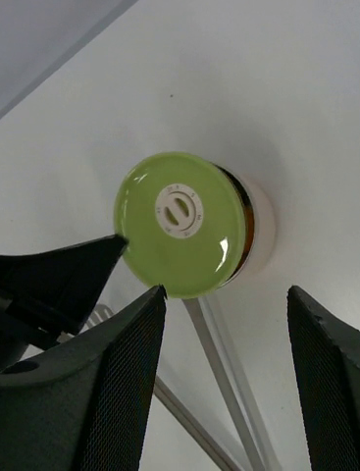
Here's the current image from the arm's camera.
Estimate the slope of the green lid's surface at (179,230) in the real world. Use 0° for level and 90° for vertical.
12 degrees.
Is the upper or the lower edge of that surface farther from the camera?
The lower edge.
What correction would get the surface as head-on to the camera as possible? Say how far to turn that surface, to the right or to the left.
Turn it 26 degrees to the right.
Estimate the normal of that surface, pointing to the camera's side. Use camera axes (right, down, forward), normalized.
(-0.43, 0.16, -0.89)
